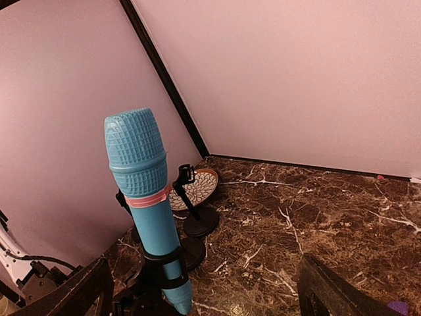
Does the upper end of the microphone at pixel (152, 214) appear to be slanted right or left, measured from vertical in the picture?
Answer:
left
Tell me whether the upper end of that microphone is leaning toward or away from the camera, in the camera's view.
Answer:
toward
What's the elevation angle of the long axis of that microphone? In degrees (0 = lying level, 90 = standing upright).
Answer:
72°
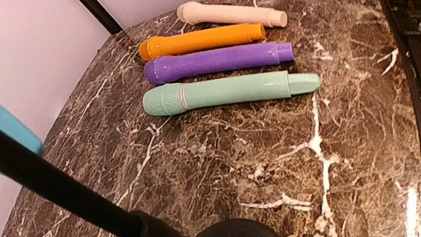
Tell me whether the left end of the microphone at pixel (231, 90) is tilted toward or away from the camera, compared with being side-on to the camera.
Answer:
away
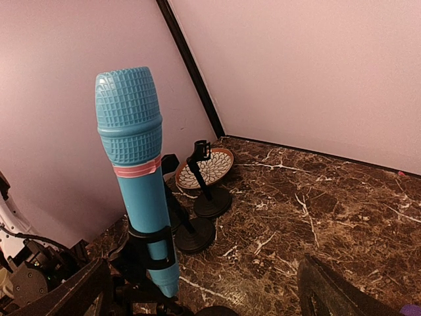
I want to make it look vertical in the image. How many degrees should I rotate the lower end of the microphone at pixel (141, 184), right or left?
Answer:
turn it left by 12°
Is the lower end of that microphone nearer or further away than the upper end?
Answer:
further away
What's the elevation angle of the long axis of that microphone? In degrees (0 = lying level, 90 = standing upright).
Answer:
70°
